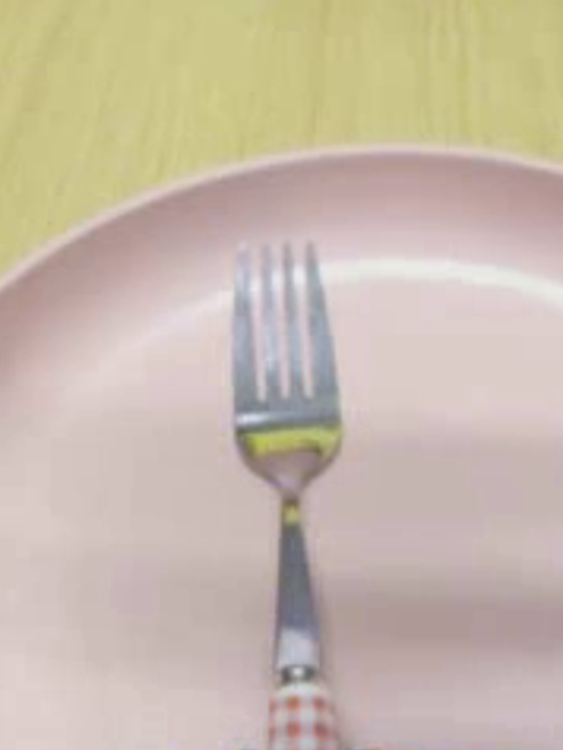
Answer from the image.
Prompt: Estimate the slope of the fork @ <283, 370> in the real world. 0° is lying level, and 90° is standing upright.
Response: 4°

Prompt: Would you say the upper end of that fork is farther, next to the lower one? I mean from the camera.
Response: Yep

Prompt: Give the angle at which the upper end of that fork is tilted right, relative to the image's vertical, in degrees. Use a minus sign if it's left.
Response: -4

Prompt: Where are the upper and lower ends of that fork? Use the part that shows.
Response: <274, 242> and <292, 498>

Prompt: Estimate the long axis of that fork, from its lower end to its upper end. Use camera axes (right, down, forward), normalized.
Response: [-0.05, -0.89, 0.46]

